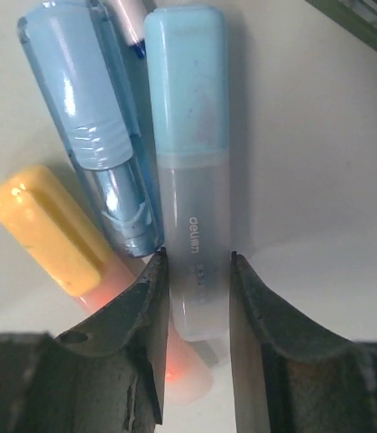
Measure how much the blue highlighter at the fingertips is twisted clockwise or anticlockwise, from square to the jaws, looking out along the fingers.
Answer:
anticlockwise by 2°
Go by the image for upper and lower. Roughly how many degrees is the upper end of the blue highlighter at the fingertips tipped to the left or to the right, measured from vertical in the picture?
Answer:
to the left by 2°
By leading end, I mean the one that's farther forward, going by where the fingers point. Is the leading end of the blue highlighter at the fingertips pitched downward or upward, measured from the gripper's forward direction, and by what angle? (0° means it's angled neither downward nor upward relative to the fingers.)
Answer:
upward by 64°
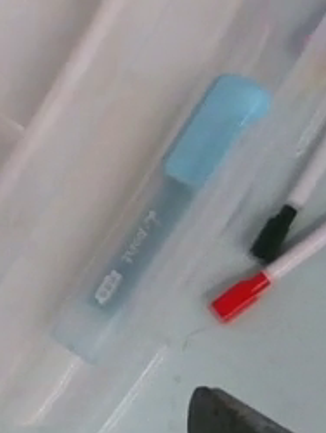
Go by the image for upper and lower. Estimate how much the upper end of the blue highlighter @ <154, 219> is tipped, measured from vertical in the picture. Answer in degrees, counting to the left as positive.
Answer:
-33
